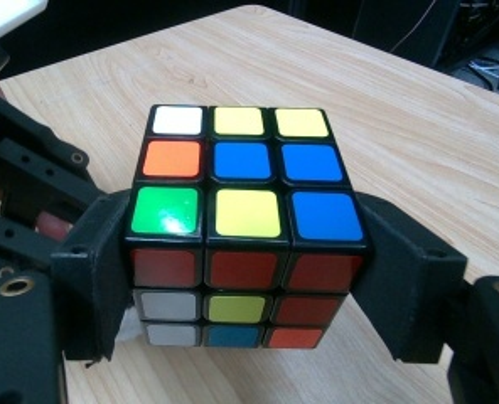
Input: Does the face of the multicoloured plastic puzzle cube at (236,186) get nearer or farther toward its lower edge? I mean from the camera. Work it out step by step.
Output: Normal (right, down, forward): x=0.14, y=-0.62, z=-0.78
Result: Nearer.
